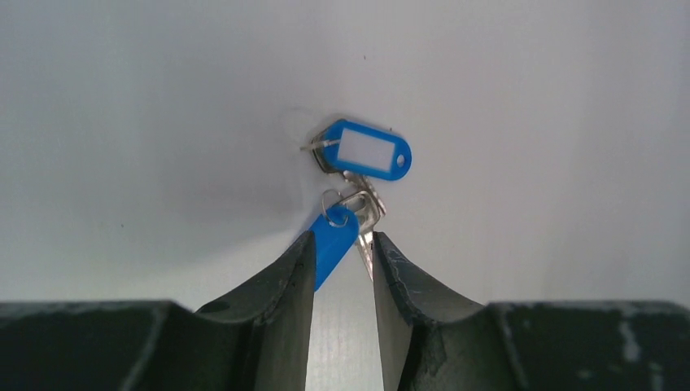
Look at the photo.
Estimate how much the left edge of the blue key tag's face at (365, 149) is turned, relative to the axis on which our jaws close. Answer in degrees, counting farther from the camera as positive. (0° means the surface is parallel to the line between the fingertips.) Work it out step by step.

Normal (right, down, forward): (0.43, 0.15, -0.89)
Line between the fingertips: (1.00, 0.00, -0.01)
Result: -26

